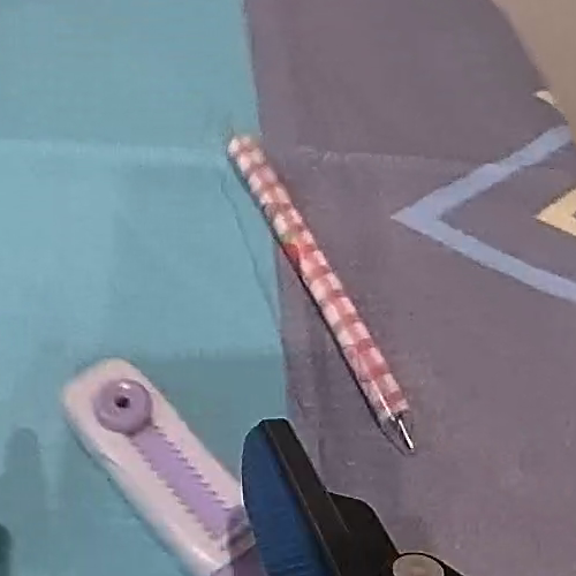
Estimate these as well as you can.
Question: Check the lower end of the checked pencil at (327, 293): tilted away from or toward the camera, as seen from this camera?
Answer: toward

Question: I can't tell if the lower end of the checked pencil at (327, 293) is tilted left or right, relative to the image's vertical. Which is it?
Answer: right

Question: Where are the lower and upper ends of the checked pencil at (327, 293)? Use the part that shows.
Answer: (412, 452) and (235, 137)

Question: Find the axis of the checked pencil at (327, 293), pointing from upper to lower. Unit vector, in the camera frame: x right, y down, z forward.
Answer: [0.43, 0.78, -0.45]

